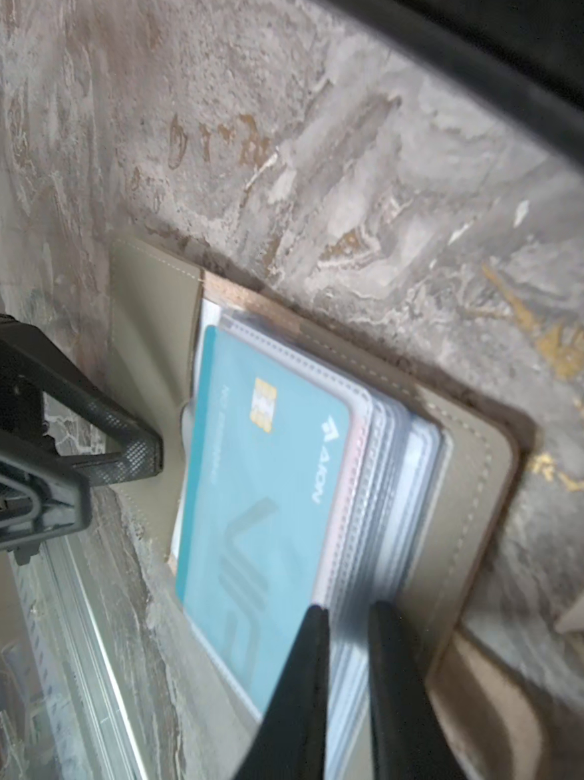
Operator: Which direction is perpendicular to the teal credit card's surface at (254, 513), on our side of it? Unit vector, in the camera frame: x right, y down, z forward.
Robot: x=-0.75, y=0.10, z=-0.66
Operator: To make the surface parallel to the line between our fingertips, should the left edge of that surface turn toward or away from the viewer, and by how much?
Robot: Turn it 41 deg toward the viewer
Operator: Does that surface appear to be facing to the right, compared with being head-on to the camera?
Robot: No
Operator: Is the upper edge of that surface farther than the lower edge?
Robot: No
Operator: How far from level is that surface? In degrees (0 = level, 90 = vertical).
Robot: 1 deg
